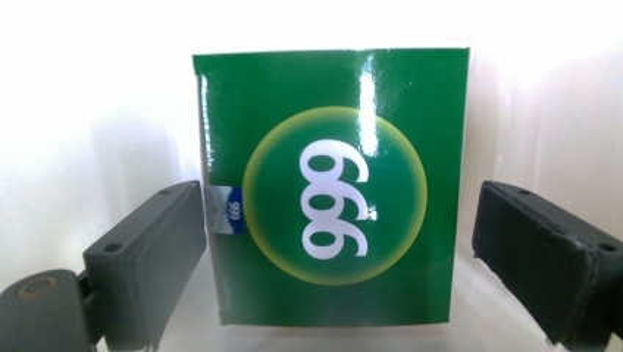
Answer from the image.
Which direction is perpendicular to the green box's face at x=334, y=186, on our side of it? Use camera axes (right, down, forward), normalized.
x=-0.04, y=0.18, z=-0.98
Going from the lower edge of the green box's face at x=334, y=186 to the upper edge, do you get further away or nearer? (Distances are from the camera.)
nearer
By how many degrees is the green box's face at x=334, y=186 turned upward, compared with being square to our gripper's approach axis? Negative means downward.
7
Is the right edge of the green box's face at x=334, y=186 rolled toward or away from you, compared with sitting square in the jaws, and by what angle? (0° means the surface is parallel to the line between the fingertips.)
toward me by 3 degrees
